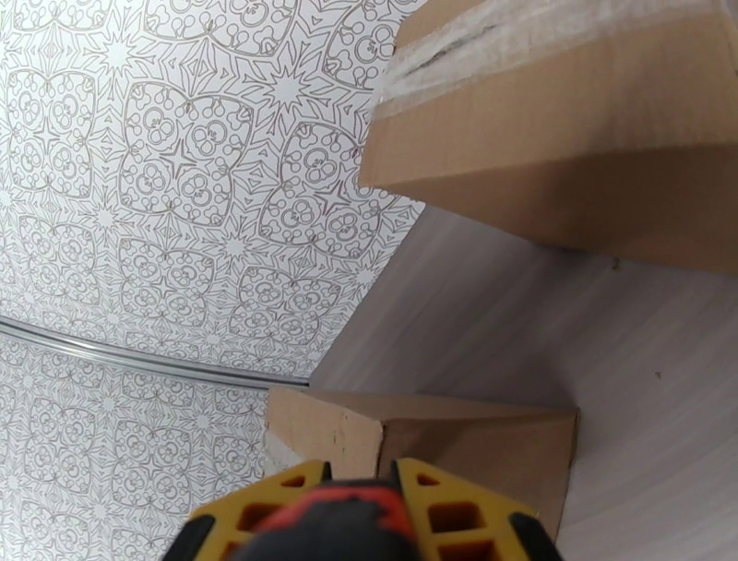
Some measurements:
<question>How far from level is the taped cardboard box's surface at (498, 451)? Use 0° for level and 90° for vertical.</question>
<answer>90°</answer>
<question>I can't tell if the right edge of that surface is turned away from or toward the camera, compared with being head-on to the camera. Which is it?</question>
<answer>away from the camera</answer>
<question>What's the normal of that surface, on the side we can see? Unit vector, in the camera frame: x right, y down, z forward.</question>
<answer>[0.41, -0.09, -0.91]</answer>
